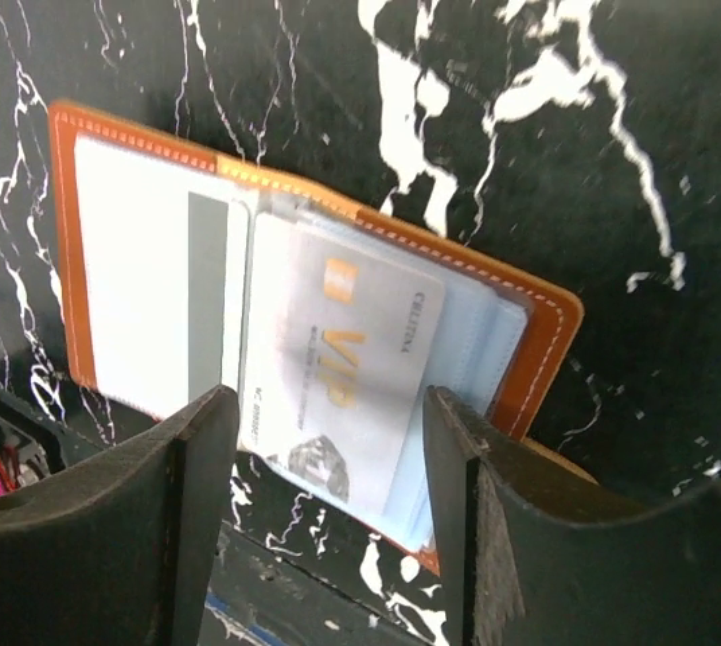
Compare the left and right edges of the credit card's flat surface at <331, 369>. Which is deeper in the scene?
Left
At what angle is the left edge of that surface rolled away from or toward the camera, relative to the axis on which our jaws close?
28° away
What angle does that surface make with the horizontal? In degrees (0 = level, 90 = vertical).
5°
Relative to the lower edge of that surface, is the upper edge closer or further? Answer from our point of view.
Closer
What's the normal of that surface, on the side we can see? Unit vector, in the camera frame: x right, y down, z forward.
[-0.46, 0.39, -0.80]
